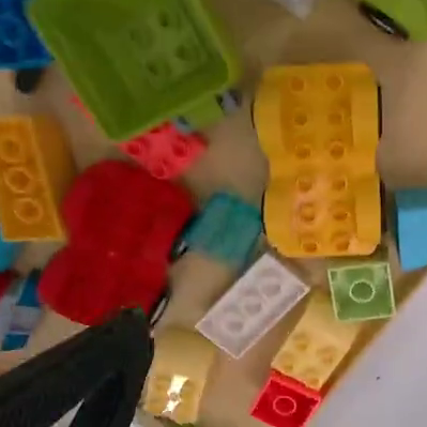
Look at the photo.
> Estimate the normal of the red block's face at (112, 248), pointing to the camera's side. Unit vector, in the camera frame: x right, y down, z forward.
(-0.36, 0.27, -0.89)
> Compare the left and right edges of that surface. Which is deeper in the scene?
Left.
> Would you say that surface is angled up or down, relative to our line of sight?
Down.
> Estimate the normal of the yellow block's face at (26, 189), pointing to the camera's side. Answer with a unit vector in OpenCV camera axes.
(-0.33, 0.31, -0.89)
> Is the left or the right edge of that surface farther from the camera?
Left.
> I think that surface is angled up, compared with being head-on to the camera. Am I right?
Nope.
